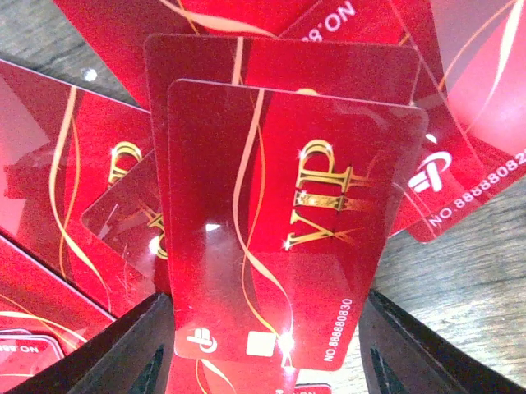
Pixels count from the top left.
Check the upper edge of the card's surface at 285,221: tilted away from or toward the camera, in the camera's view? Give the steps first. Normal (right, down, forward): [-0.03, 0.45, -0.89]
Result: toward
